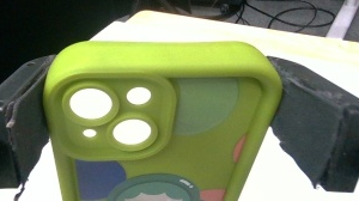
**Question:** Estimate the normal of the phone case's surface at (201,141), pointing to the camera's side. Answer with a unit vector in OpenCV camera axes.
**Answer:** (0.21, 0.57, -0.79)

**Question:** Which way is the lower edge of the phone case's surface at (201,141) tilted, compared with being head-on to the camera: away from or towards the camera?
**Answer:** Away

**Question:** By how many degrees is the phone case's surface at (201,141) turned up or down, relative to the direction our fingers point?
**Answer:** Down by 8°

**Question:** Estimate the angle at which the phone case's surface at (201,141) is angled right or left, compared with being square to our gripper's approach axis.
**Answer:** Right by 3°

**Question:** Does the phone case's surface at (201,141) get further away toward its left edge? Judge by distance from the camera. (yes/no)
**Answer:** No

